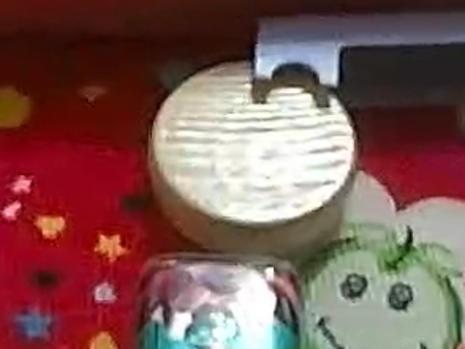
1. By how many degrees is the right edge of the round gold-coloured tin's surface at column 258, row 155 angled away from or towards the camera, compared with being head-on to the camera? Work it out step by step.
Normal (right, down, forward): x=0.05, y=-0.54, z=-0.84
Result: 5° away from the camera
